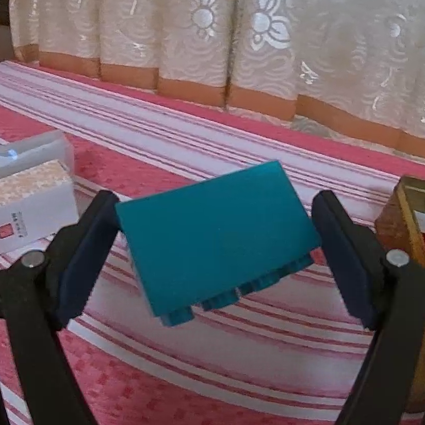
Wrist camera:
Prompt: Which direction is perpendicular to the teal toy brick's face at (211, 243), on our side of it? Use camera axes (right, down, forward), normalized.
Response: x=0.20, y=-0.32, z=-0.93

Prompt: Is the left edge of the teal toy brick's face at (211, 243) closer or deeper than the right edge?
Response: Closer.

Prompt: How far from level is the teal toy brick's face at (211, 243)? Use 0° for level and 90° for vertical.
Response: 27°.

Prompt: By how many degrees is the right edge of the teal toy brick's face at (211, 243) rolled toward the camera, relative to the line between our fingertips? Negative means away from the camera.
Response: -11

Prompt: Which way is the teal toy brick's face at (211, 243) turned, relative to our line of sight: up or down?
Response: Up.

